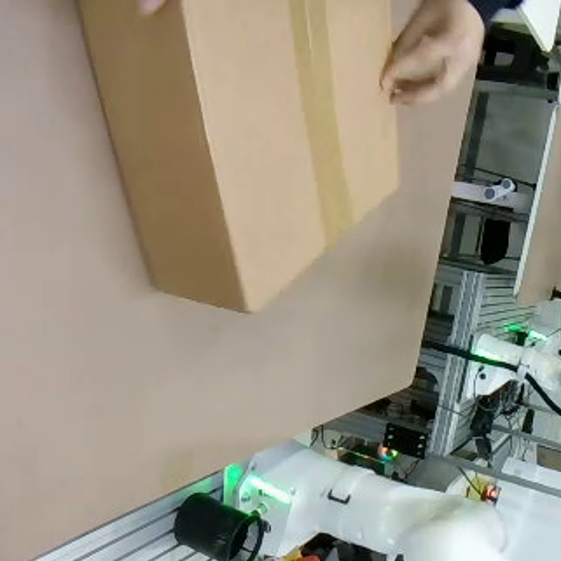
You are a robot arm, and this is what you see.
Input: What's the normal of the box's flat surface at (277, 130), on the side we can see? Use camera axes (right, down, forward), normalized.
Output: (0.81, 0.19, -0.56)
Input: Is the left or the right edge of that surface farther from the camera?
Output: the right edge
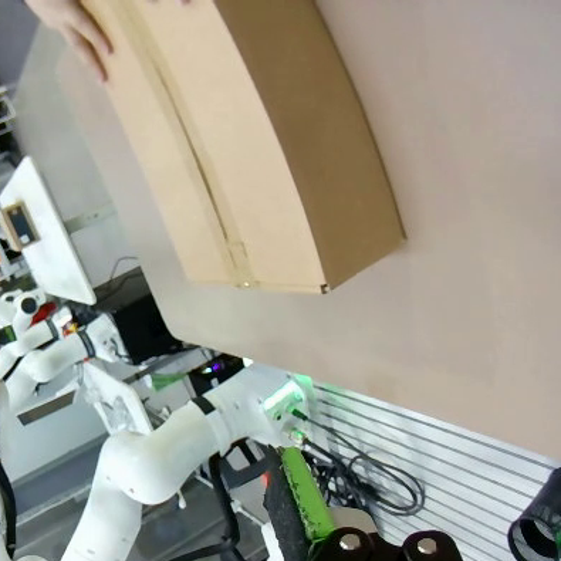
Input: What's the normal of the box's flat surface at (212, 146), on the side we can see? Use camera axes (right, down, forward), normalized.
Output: (-0.76, 0.39, -0.53)
